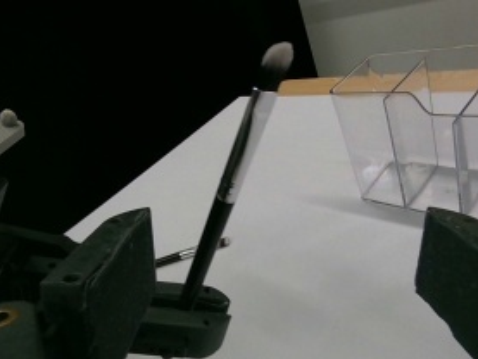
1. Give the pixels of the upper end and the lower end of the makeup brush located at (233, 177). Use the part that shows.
(284, 41) and (183, 308)
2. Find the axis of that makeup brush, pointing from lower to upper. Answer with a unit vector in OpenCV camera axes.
[0.31, -0.80, -0.51]
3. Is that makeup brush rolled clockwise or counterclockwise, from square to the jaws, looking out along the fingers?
clockwise
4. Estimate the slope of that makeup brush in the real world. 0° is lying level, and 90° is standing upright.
49 deg
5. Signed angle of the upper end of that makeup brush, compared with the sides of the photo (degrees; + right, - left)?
21
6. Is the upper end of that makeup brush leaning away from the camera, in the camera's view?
no
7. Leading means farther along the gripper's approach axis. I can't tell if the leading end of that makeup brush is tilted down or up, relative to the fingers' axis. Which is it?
down
